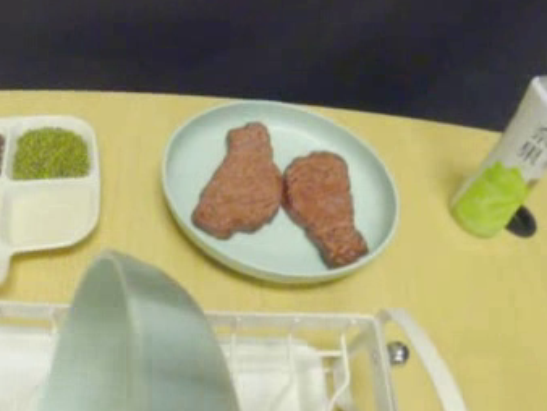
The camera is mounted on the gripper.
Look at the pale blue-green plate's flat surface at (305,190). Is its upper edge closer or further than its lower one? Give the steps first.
Normal (right, down, forward): x=0.17, y=-0.65, z=-0.74
Result: further

